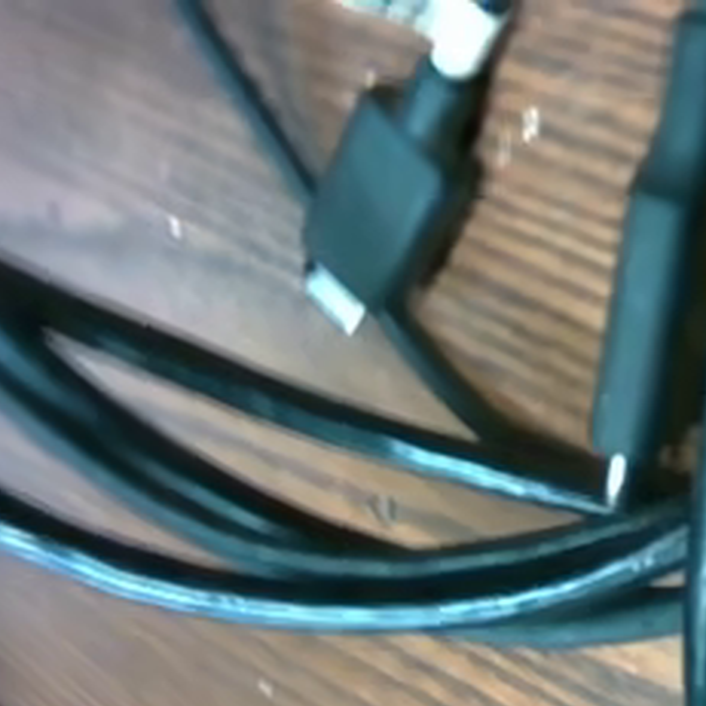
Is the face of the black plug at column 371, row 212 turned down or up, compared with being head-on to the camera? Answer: Down
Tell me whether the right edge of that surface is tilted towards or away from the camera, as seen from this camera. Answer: Towards
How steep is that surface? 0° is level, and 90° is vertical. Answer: 7 degrees
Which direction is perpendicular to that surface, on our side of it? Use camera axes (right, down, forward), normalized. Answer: [-0.73, 0.25, -0.64]
